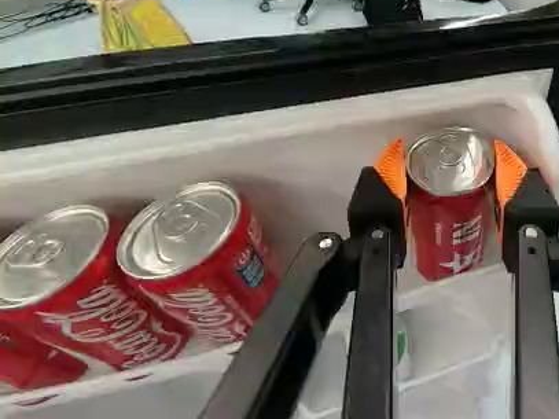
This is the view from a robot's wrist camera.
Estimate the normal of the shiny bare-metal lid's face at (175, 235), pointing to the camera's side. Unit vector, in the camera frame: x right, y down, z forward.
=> (-0.29, -0.49, -0.82)
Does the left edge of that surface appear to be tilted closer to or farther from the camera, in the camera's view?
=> farther
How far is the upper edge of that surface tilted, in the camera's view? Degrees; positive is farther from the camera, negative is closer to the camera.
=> 32
